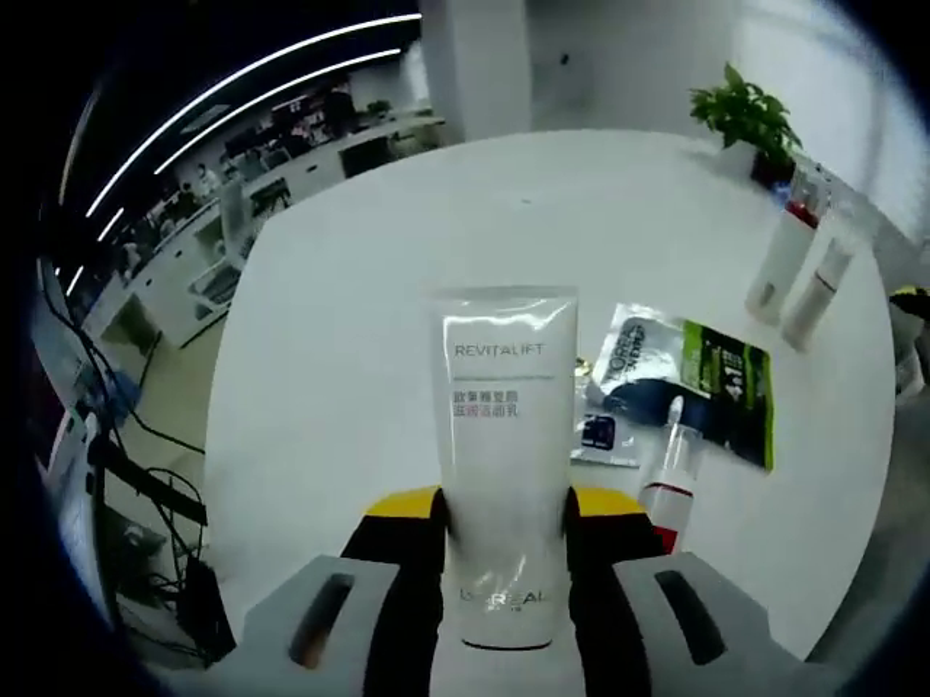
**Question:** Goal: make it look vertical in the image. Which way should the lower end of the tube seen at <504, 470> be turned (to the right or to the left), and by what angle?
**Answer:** 0°

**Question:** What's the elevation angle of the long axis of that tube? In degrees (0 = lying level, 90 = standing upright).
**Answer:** 41°

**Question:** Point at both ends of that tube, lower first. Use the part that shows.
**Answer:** <503, 648> and <503, 287>

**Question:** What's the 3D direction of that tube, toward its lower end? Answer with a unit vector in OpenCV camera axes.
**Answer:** [0.01, 1.00, 0.01]

